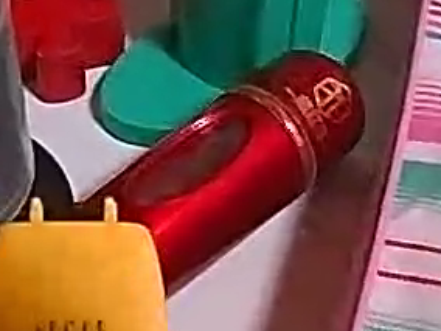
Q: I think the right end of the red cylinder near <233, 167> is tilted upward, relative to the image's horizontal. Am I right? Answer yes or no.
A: Yes
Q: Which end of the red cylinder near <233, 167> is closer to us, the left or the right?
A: Left
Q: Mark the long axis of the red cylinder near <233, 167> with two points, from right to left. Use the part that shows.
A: <351, 77> and <114, 256>
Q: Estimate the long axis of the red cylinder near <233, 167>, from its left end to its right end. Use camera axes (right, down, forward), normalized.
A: x=0.72, y=-0.54, z=0.44
